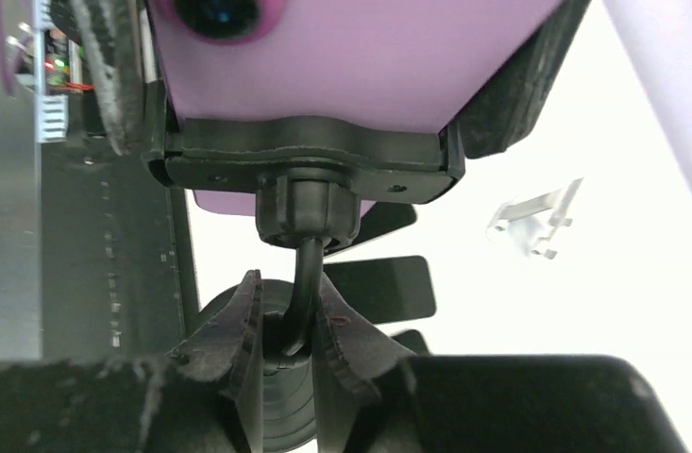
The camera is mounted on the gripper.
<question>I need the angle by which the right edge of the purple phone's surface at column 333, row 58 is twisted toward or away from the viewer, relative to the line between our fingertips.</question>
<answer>Away by 1 degree.</answer>
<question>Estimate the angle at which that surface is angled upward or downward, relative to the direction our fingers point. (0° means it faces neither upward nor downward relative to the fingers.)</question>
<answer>Down by 16 degrees.</answer>
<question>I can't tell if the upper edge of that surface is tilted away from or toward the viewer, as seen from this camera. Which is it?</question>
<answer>Toward.</answer>
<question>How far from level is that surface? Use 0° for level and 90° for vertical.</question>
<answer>84 degrees.</answer>
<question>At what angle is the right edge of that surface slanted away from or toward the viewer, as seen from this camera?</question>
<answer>Away by 5 degrees.</answer>
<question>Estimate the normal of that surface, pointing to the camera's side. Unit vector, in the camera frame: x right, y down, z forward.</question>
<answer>(0.06, 0.92, -0.40)</answer>
